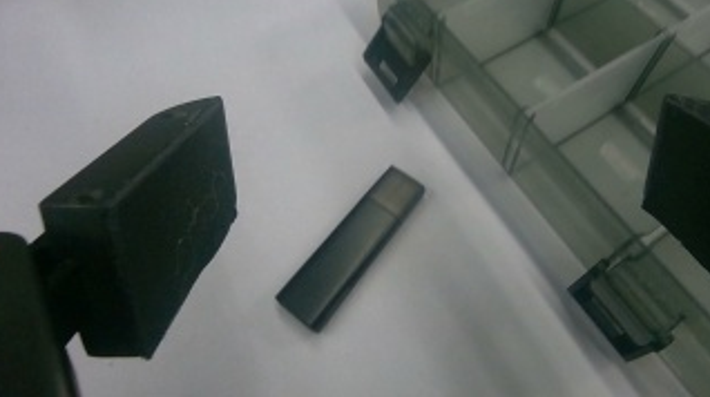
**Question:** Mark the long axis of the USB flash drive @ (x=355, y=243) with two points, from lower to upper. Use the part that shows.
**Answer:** (x=296, y=318) and (x=409, y=174)

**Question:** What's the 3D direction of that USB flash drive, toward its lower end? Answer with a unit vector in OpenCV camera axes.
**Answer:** [-0.61, 0.74, -0.28]

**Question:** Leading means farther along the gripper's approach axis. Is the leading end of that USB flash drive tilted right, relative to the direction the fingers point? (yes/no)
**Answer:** yes

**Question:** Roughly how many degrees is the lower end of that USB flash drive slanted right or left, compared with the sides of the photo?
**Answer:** 38° left

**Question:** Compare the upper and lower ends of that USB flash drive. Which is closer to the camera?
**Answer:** the lower end

